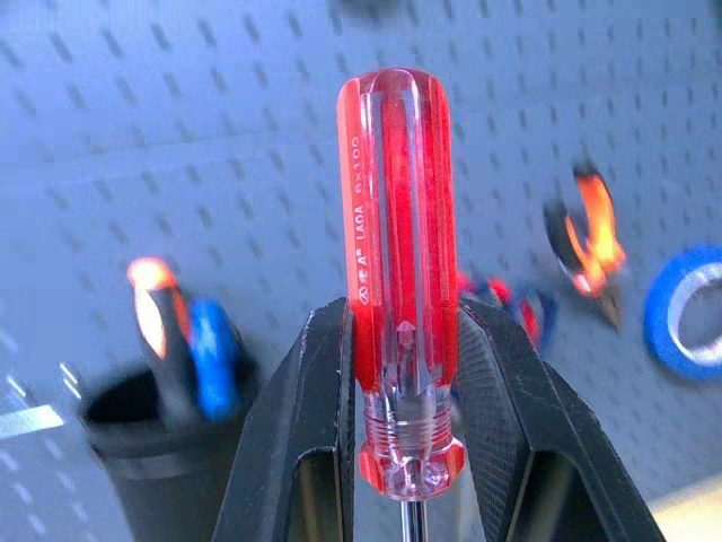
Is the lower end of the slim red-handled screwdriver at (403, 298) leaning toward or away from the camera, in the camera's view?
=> away from the camera
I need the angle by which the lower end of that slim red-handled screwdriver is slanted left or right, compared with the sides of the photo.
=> 2 deg right
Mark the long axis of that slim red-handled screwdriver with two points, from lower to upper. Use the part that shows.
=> (409, 540) and (396, 69)
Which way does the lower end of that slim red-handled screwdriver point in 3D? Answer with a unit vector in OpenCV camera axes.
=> x=0.04, y=0.99, z=0.14
